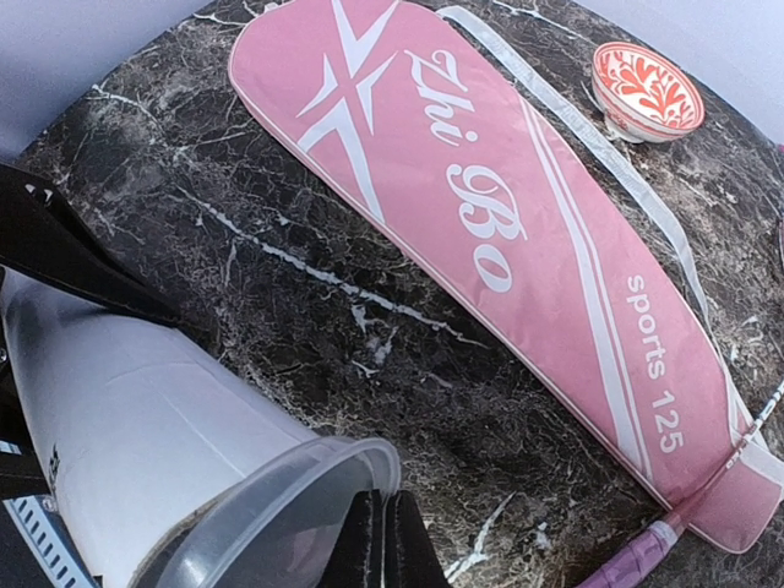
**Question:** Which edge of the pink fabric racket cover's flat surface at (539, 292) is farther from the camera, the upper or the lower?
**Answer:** upper

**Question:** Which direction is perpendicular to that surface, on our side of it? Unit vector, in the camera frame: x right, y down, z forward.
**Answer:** x=-0.05, y=-0.31, z=-0.95

